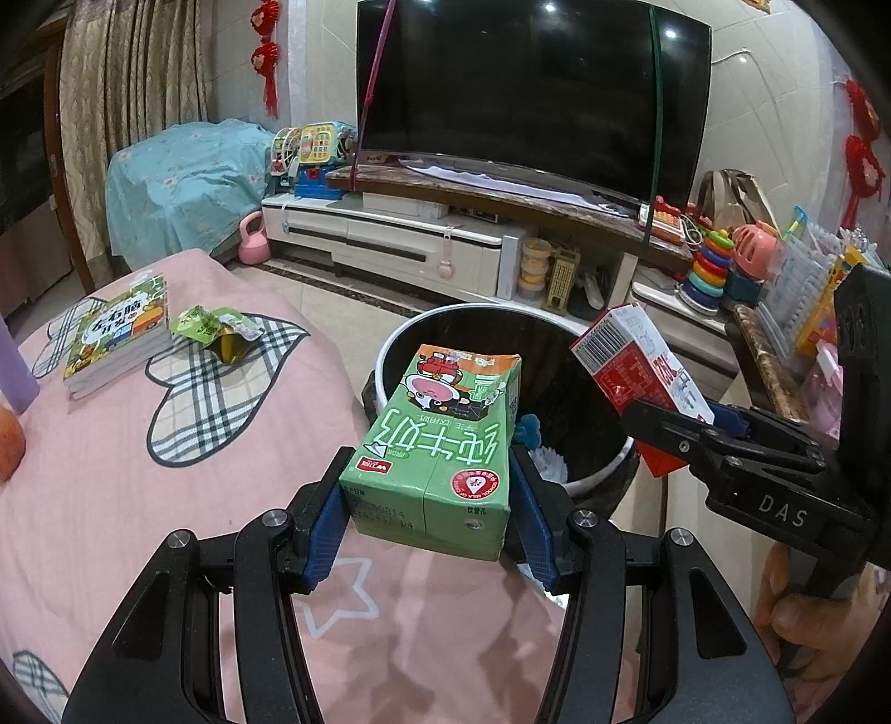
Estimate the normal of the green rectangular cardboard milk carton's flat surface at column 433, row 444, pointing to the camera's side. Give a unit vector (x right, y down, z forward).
[0.02, -0.86, -0.51]
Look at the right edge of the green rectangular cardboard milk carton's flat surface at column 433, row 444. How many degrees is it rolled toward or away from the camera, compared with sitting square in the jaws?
toward by 1°
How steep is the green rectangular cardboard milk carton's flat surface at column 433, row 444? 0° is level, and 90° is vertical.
12°
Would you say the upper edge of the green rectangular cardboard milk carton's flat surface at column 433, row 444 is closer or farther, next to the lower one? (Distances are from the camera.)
farther
